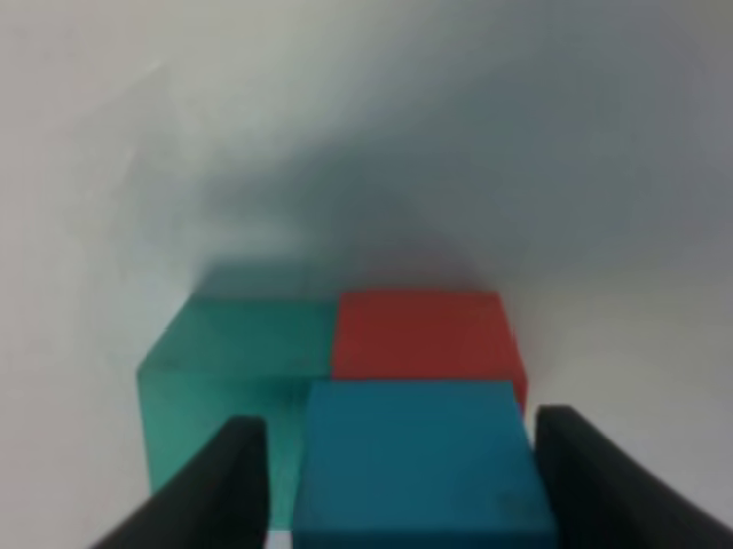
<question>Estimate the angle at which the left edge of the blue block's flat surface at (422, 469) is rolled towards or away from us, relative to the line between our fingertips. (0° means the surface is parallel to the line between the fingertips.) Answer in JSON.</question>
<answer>{"direction": "none", "degrees": 0}</answer>
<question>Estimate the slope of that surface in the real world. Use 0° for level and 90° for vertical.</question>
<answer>79 deg</answer>
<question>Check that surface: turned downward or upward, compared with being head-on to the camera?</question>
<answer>up</answer>
